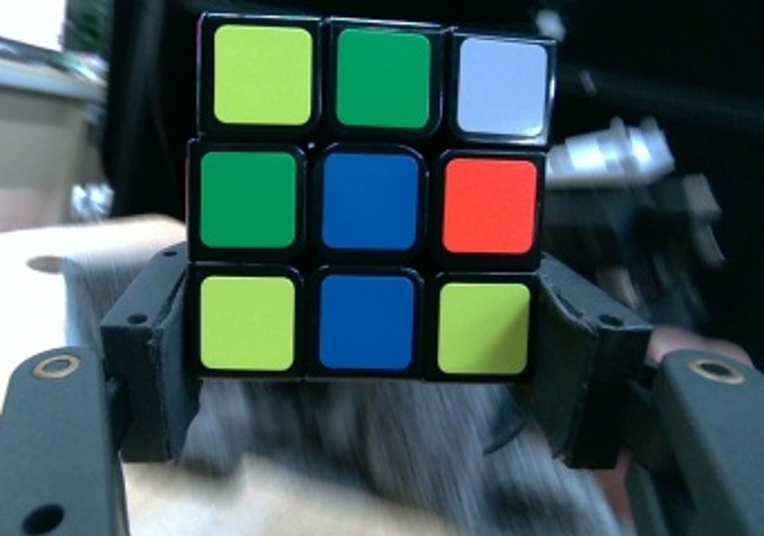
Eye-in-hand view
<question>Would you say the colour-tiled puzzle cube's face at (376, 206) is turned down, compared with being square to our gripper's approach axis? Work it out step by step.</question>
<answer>Normal (right, down, forward): [0.18, 0.10, -0.98]
Fingers: [-0.16, -0.30, 0.94]
Result: no</answer>
